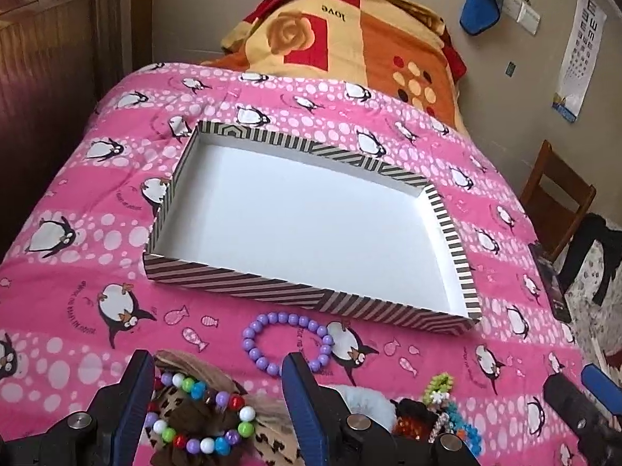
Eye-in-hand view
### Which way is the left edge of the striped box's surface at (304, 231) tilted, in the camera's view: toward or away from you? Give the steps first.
Normal (right, down, forward): (0.32, -0.65, -0.69)
Result: Toward me

